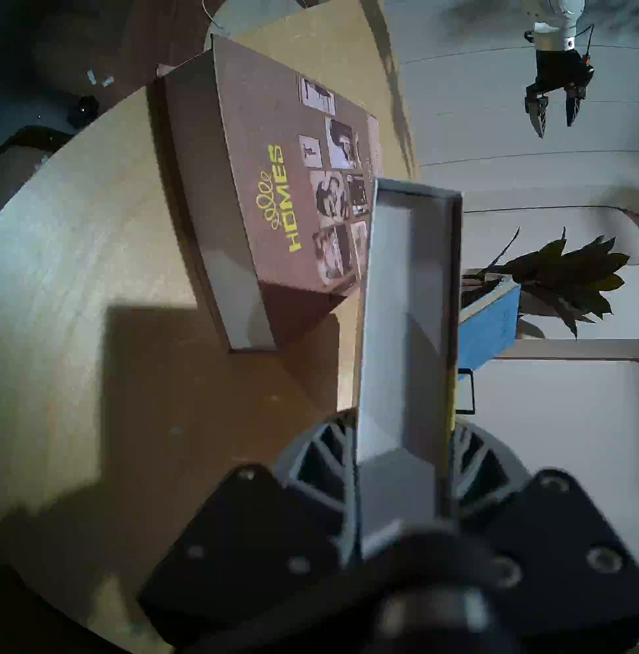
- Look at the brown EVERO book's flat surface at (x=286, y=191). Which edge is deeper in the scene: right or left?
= the right edge
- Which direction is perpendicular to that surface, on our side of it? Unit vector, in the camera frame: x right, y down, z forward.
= [0.87, -0.01, -0.49]
